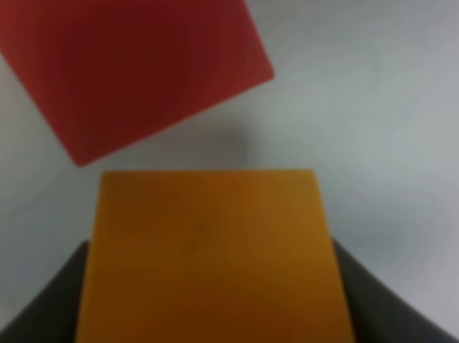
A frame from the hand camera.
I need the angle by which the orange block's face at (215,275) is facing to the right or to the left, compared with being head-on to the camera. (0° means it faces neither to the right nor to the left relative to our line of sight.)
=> right by 5°
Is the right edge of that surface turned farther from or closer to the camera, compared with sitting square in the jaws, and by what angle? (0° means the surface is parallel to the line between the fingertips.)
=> farther by 2°
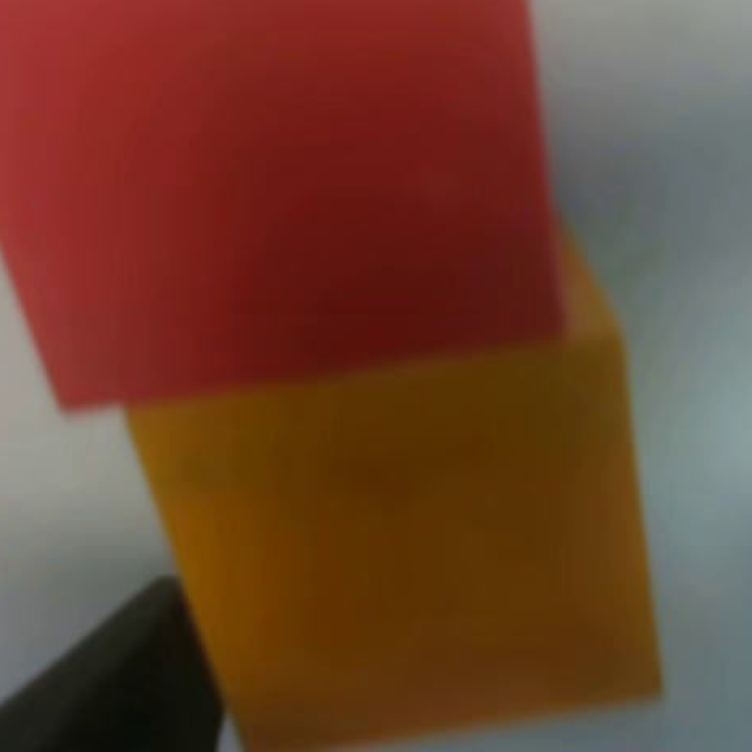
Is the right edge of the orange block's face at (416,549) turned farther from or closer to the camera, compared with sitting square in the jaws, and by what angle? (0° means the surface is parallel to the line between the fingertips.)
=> farther by 5°
